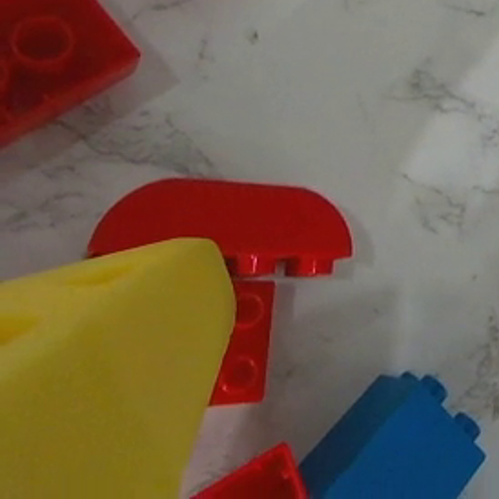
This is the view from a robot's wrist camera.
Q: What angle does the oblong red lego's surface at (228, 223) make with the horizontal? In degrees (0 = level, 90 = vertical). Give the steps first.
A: Normal (right, down, forward): (0.18, -0.03, -0.98)
Up: (0.19, -0.05, -0.98)
Result: 2 deg.
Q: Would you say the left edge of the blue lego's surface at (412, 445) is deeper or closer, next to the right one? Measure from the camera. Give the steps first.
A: Normal (right, down, forward): (0.19, -0.09, -0.98)
Result: Closer.
